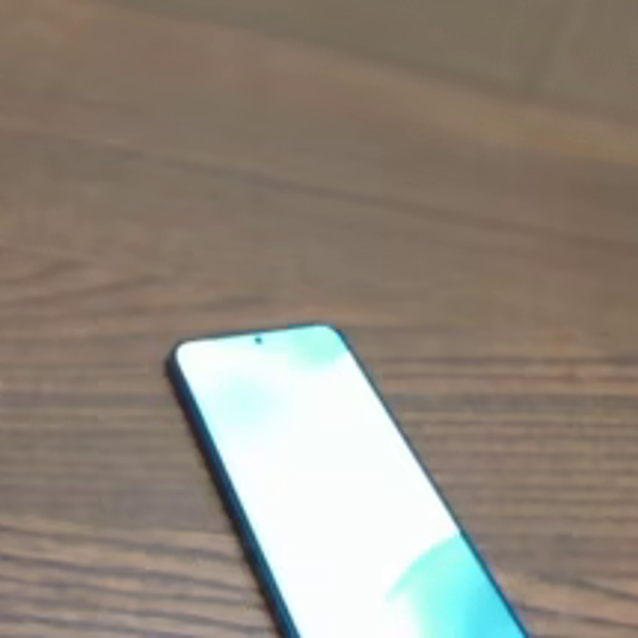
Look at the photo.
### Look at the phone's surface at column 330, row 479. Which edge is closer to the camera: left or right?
left

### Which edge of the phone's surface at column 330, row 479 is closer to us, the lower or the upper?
lower

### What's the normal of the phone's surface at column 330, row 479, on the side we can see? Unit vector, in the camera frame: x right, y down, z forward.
[0.29, -0.70, -0.66]

